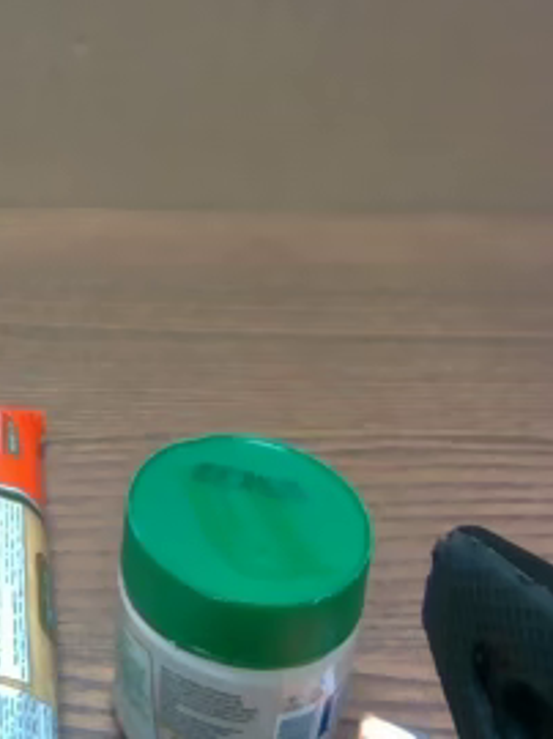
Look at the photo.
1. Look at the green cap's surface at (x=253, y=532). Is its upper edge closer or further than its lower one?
further
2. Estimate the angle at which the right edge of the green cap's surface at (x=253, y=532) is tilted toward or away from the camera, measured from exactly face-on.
9° away
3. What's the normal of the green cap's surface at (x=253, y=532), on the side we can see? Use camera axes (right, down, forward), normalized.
x=0.11, y=-0.83, z=-0.55
